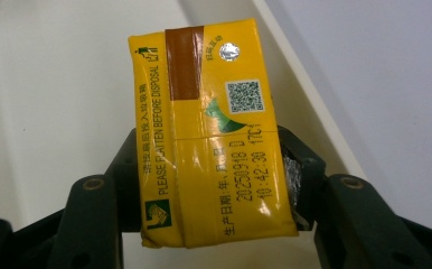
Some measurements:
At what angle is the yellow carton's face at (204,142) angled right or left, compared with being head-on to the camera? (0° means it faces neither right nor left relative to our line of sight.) 0 degrees.
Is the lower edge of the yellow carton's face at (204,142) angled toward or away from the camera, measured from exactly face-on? Toward.
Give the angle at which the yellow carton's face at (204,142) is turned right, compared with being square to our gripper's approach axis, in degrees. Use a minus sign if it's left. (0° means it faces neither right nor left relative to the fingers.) -3
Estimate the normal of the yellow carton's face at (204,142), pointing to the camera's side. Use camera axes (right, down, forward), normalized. (0.04, -0.19, -0.98)
